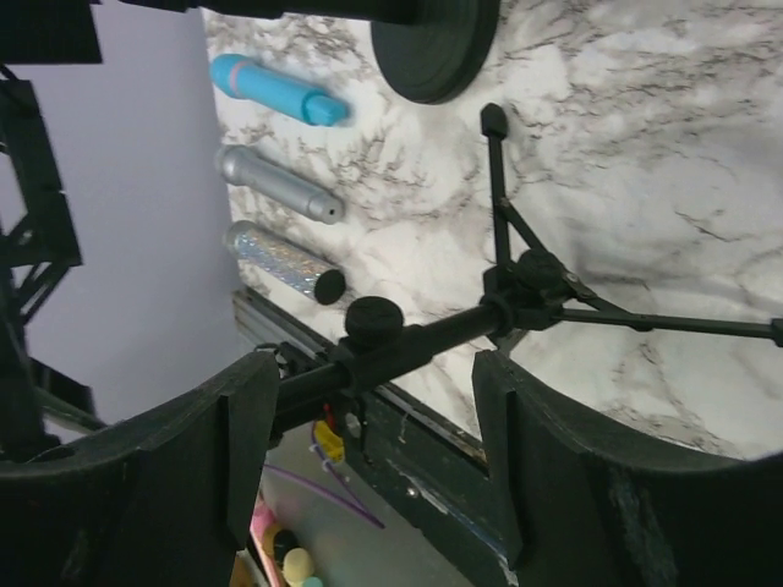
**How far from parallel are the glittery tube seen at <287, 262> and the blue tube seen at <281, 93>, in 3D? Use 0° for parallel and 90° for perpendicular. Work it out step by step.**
Ends: right <342, 295>; left <229, 228>
Axis, left to right (right, down, forward): [0.63, 0.33, -0.71]
Other ends: right <346, 118>; left <211, 67>
Other axis, left to right: [0.66, 0.45, -0.60]
Result: 10°.

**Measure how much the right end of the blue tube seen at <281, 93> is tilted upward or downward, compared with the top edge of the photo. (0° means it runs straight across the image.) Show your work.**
Ends: right <346, 118>; left <211, 67>
Result: 21° down.

